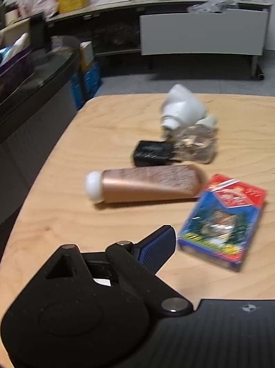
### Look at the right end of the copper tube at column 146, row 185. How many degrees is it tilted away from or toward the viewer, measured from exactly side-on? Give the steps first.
Ends: right column 208, row 179; left column 85, row 190
Axis, left to right (right, down, forward): [1.00, -0.09, 0.00]
Result: Away by 2°.

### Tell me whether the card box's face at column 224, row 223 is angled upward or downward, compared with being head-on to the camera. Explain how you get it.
Normal (right, down, forward): [-0.21, -0.68, -0.70]
Result: Up.

